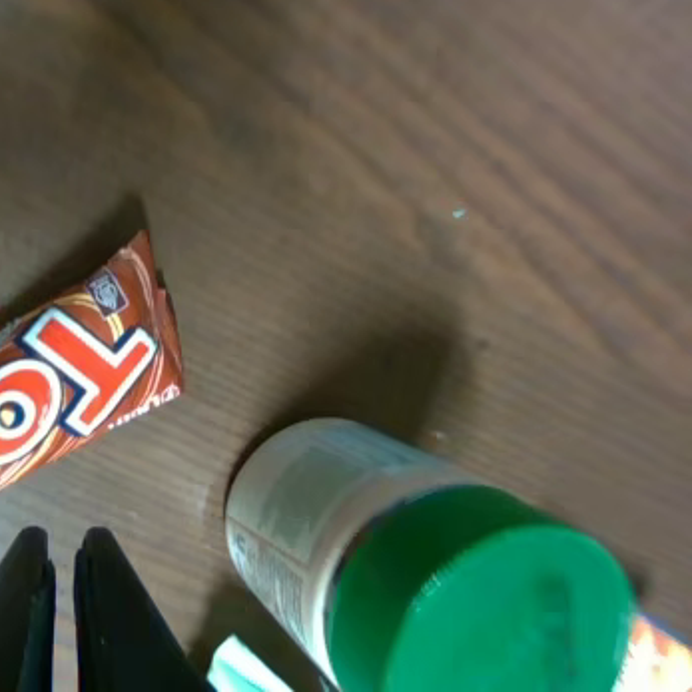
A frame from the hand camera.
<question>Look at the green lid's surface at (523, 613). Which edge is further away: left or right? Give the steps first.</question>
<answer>Normal (right, down, forward): x=0.57, y=0.15, z=-0.80
Result: The right edge</answer>
